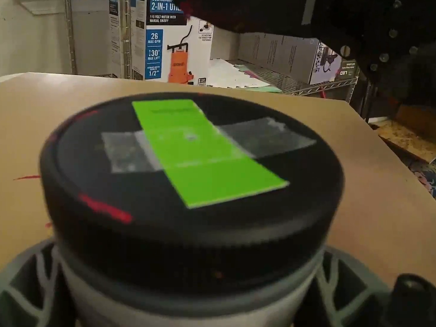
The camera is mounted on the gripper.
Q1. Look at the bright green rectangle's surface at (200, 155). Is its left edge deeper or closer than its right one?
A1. closer

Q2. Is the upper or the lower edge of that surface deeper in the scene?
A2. the upper edge

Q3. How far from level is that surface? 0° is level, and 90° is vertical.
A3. 3 degrees

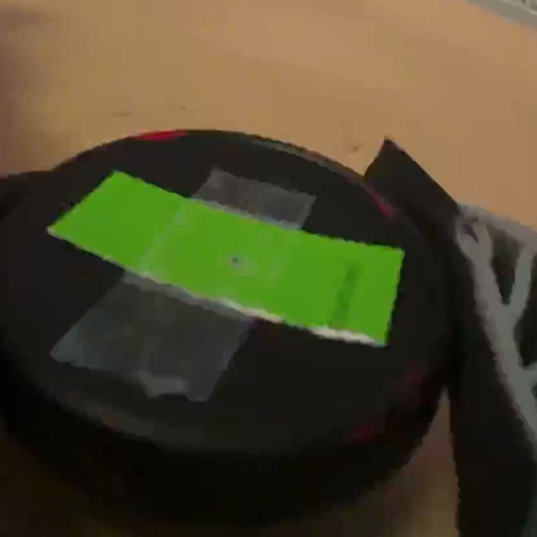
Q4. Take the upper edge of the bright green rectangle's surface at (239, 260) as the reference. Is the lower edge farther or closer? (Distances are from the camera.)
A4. closer

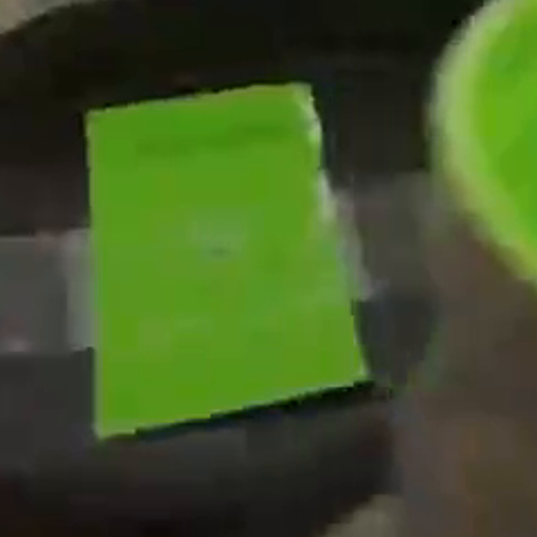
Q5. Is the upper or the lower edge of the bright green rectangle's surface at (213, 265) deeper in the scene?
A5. the upper edge

